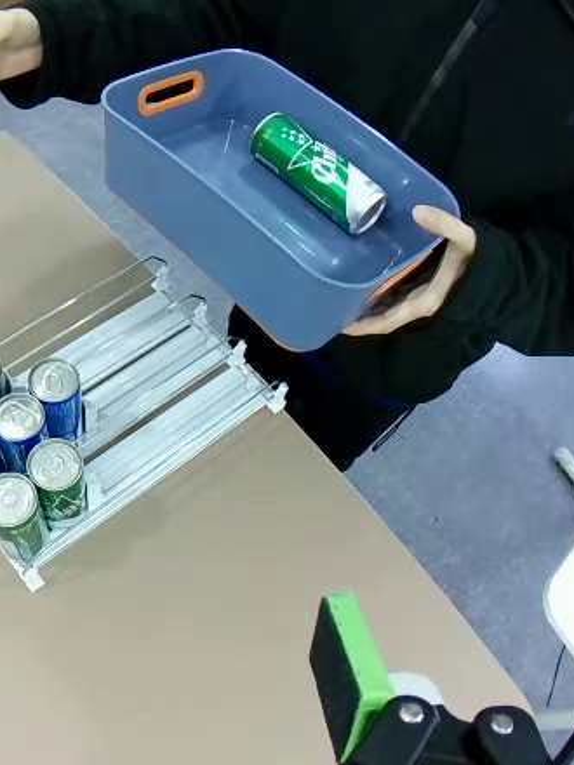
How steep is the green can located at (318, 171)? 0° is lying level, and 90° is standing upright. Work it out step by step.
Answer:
Ends: left (258, 126); right (377, 219)
Axis, right to left (right, down, forward): (-0.71, -0.69, 0.13)
Up: (0.25, -0.49, -0.83)
Result: 3°.
